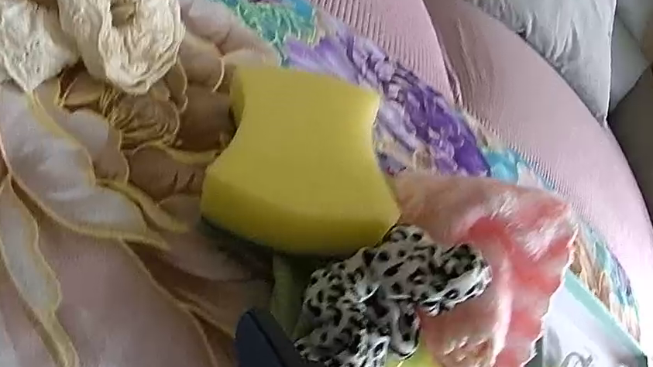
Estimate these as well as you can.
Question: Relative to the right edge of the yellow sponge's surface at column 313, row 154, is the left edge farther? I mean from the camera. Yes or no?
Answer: No.

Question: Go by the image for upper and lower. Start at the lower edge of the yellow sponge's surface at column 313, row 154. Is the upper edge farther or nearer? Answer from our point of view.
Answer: Farther.

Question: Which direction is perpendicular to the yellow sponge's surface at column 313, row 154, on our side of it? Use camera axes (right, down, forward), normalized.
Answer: [0.24, -0.68, -0.69]

